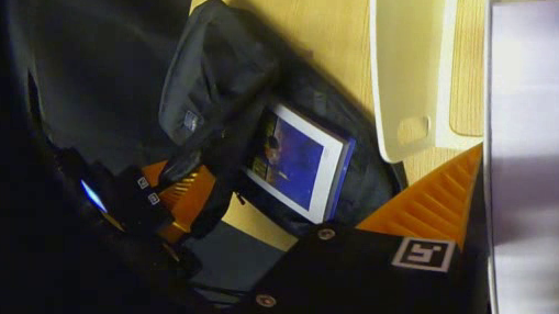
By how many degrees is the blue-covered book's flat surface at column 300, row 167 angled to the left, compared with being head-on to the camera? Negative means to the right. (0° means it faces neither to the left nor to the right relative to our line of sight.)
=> 43
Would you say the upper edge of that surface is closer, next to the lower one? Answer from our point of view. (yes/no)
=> yes
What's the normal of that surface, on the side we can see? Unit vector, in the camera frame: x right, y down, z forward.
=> x=-0.68, y=0.30, z=-0.67
